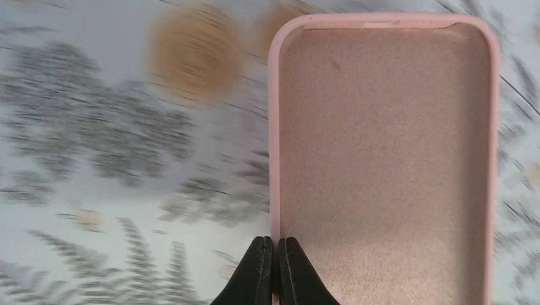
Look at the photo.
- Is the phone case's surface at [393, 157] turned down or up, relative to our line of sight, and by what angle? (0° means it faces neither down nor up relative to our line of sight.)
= Down by 7 deg.
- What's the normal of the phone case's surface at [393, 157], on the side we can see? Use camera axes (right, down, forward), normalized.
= x=0.04, y=0.10, z=-0.99
